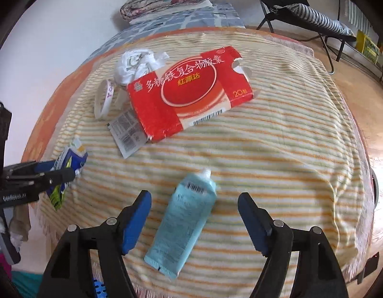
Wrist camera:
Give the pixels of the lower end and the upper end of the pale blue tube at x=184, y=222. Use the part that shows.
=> x=158, y=272 and x=207, y=169
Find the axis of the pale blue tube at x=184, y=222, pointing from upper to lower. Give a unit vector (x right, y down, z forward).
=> x=-0.40, y=0.89, z=-0.21
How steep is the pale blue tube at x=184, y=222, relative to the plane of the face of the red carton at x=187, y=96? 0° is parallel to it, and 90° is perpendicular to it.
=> 8 degrees
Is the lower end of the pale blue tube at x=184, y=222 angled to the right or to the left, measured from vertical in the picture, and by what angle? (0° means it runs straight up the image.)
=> Left by 25 degrees
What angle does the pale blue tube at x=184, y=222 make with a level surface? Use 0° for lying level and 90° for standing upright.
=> 8 degrees
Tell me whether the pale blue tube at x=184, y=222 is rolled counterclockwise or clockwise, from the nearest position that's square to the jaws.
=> CW
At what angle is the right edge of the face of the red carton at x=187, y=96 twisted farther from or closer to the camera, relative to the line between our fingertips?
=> Farther by 3 degrees
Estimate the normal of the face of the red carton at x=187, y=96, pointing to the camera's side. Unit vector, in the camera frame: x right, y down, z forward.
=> x=0.06, y=-0.04, z=-1.00
